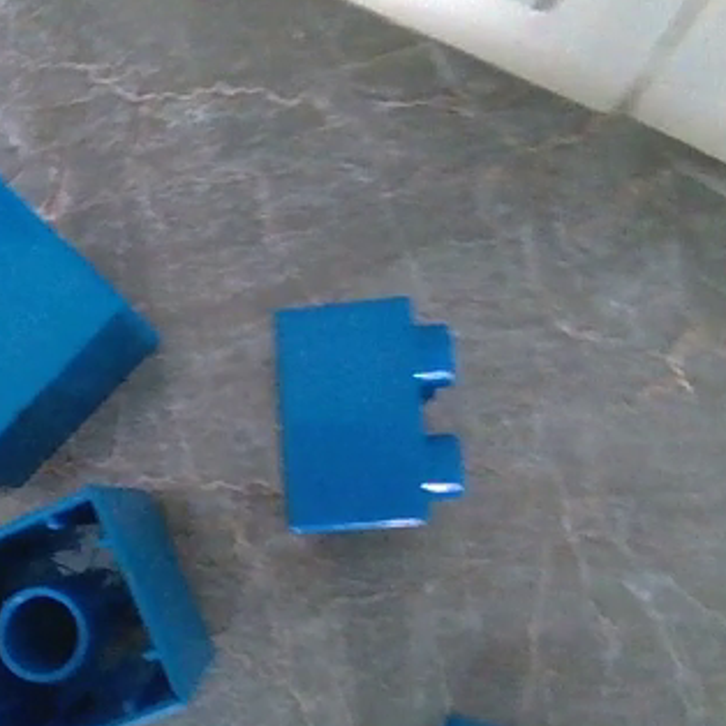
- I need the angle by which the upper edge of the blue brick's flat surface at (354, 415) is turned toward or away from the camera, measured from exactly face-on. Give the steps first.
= Normal (right, down, forward): (0.05, -0.18, -0.98)
Result: 7° away from the camera
